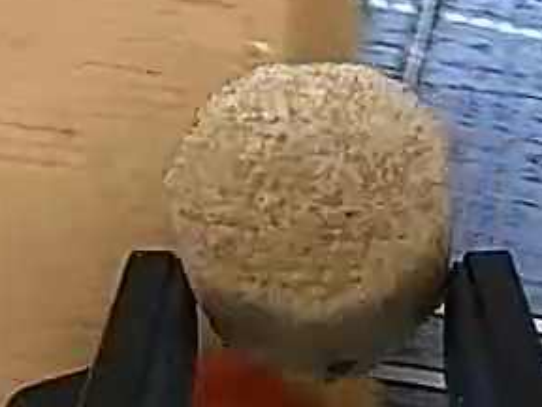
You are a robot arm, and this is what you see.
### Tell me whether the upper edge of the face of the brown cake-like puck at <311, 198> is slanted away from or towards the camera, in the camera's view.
Away

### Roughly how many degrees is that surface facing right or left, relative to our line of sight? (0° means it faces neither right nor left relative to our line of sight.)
Left by 5 deg

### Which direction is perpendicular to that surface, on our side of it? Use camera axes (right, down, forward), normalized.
[-0.11, -0.44, -0.89]

